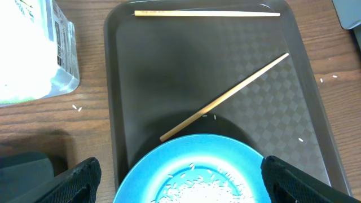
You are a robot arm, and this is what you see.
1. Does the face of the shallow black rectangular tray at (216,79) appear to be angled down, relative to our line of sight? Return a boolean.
false
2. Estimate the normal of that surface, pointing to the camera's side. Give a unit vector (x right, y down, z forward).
(0.07, -0.22, -0.97)
